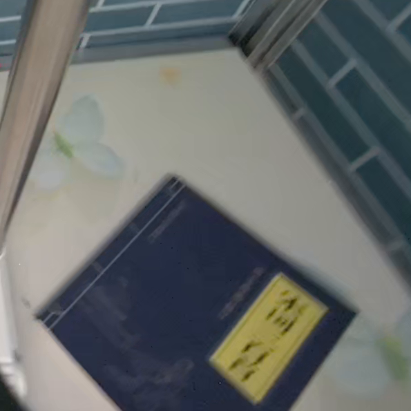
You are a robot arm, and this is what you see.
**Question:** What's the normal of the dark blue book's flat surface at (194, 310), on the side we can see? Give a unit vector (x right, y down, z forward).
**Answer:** (0.36, -0.44, -0.82)

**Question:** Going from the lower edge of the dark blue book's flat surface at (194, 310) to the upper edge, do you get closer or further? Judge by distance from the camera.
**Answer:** further

